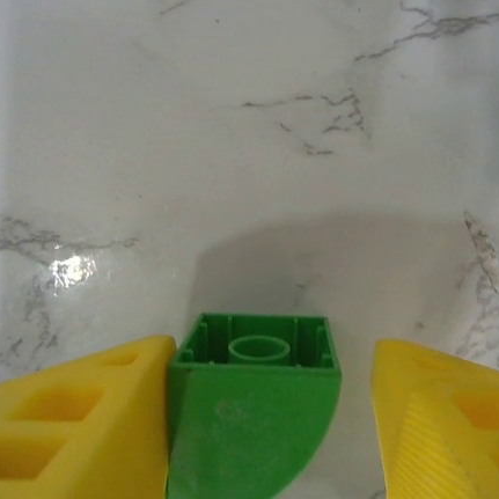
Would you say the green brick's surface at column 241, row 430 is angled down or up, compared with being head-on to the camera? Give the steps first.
Normal (right, down, forward): (-0.13, 0.20, -0.97)
Result: down

